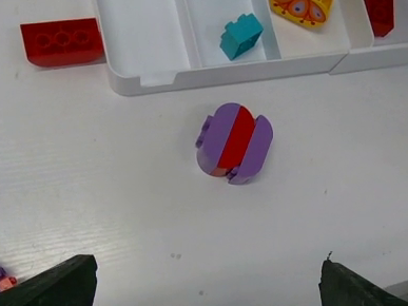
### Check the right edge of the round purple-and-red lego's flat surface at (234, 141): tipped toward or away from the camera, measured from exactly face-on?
Away from the camera

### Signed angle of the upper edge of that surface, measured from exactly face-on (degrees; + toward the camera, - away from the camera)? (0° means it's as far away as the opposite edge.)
-18

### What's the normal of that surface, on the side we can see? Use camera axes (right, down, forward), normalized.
(0.19, -0.28, -0.94)

